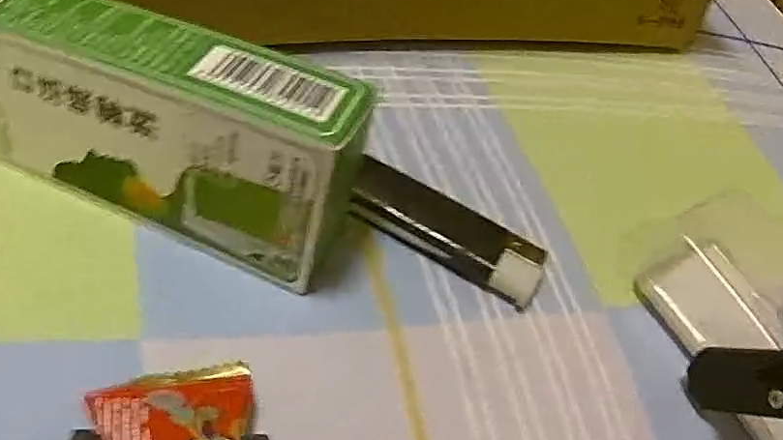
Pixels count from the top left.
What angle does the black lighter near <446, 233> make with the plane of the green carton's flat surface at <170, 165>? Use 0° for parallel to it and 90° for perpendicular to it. 9 deg
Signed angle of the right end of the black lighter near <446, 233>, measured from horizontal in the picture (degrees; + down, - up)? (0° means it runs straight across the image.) 30
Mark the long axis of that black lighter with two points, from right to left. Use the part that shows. <539, 289> and <351, 179>
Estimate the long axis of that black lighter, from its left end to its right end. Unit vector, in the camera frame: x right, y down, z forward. (0.86, 0.48, -0.18)
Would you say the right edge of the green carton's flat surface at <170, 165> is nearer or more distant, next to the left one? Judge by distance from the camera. nearer
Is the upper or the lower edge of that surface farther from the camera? lower
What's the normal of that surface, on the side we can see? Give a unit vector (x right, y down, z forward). (-0.31, 0.61, -0.73)
